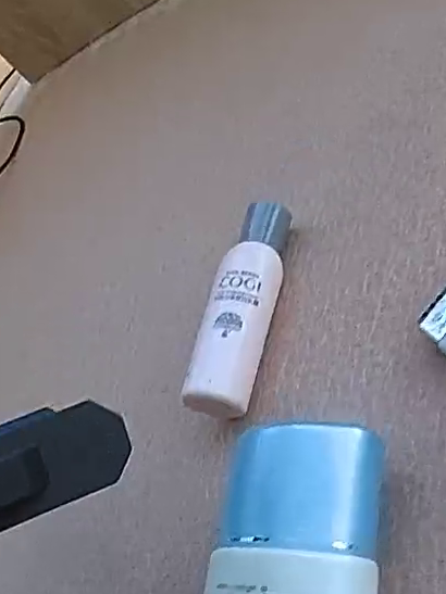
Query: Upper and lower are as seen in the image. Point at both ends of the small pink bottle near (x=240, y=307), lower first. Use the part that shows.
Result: (x=207, y=413) and (x=277, y=203)
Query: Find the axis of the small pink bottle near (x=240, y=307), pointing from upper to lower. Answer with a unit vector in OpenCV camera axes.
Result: x=-0.28, y=0.83, z=-0.48
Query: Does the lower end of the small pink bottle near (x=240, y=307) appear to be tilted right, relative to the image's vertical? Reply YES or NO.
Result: NO
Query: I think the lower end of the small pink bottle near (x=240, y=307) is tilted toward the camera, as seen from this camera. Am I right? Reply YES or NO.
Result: YES
